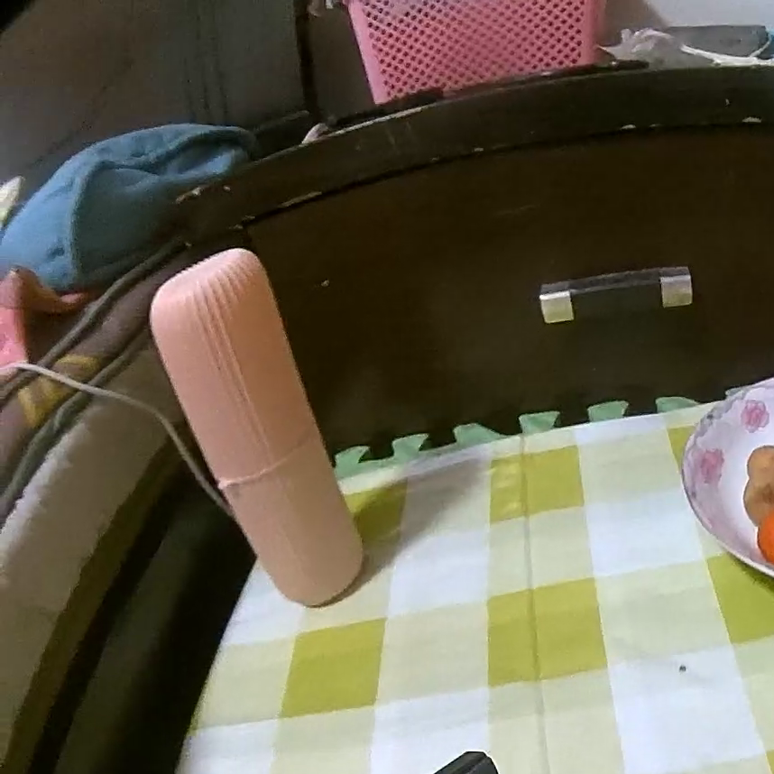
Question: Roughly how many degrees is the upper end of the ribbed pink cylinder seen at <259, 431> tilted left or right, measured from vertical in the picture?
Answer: Left by 21 deg

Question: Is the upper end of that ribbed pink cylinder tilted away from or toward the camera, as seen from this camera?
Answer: Toward the camera

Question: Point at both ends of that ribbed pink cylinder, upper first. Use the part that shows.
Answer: <204, 259> and <332, 598>

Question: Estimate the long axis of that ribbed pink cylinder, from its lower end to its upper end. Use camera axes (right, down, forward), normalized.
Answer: [-0.26, -0.87, -0.42]

